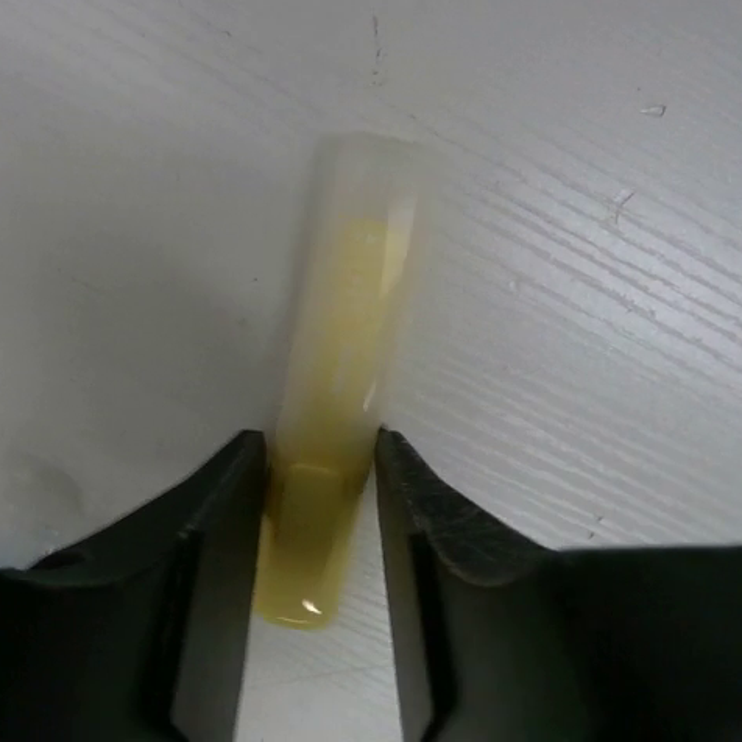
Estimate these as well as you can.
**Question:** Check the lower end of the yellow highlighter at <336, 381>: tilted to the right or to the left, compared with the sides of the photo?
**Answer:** left

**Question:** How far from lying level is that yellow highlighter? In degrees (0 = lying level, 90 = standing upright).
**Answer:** 7°

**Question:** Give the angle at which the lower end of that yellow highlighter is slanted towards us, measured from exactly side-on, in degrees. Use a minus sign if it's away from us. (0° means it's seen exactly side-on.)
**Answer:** -5

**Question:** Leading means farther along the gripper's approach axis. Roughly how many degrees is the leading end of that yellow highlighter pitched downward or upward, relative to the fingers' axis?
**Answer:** 43° up

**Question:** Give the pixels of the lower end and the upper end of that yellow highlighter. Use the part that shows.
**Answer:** <283, 624> and <389, 139>

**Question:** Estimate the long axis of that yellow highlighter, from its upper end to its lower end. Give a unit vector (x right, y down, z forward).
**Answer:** (-0.22, 0.98, 0.04)

